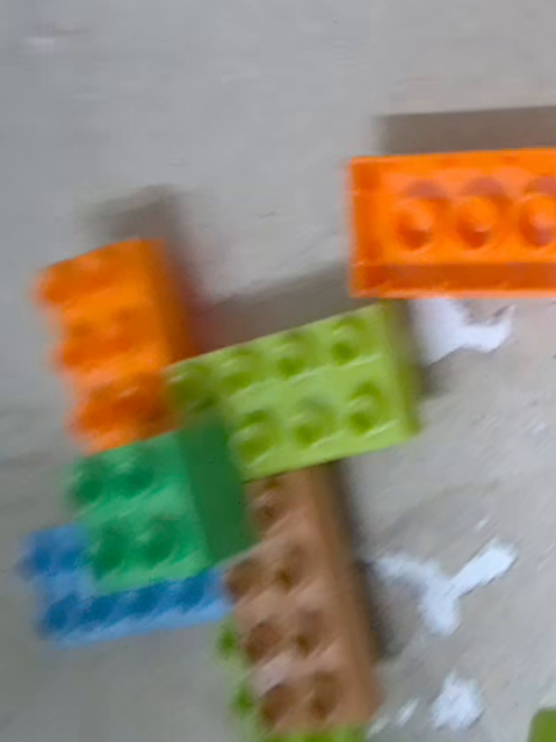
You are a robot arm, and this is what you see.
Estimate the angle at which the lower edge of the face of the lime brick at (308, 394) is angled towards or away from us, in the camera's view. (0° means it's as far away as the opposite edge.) 10° away from us
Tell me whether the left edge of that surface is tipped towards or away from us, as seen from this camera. away from us
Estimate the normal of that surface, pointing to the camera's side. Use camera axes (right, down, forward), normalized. (-0.61, 0.12, -0.78)
